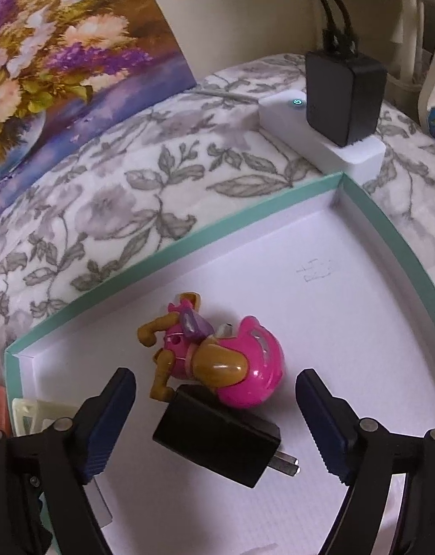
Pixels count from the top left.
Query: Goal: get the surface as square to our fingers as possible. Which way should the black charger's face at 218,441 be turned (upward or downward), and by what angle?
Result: turn it 33 degrees down
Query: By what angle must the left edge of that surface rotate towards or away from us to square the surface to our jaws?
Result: turn it 10 degrees towards us
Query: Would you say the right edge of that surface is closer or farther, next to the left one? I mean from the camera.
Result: closer
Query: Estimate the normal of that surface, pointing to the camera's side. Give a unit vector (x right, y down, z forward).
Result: x=-0.16, y=-0.39, z=-0.91
